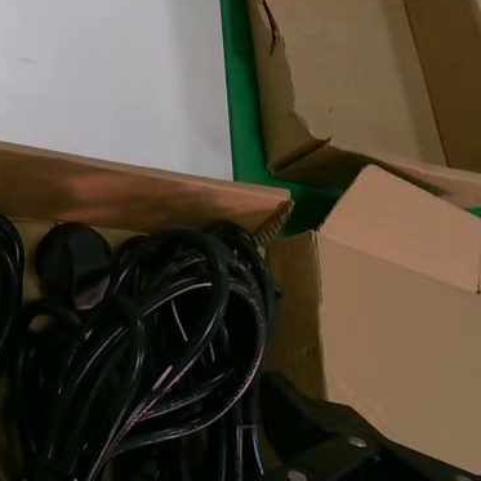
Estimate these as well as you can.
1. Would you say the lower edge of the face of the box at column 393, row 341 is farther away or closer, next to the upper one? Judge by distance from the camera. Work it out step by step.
Normal (right, down, forward): [0.73, -0.19, -0.66]
Result: Closer.
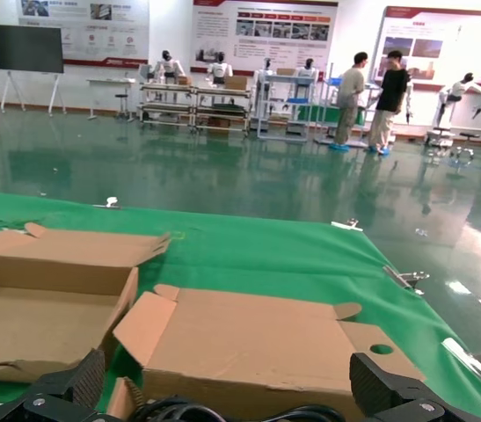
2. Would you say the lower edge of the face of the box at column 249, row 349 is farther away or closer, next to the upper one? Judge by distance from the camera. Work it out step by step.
Normal (right, down, forward): [0.11, -0.98, -0.15]
Result: Closer.
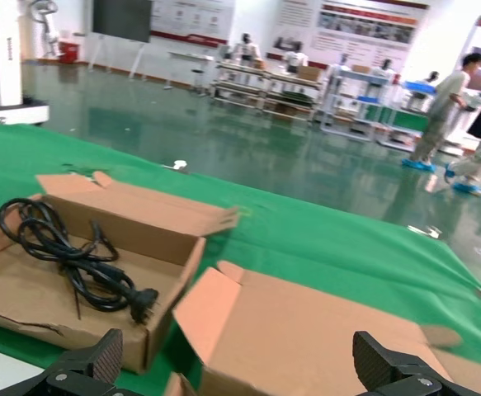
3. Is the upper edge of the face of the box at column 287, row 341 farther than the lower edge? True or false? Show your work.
Normal (right, down, forward): [0.25, -0.95, -0.18]
Result: True.
